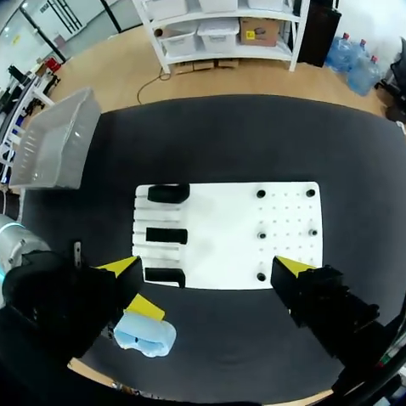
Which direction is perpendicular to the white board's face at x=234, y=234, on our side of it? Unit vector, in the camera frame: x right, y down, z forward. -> x=-0.16, y=-0.17, z=-0.97
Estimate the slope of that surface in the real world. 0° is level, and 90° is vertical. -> 1°.
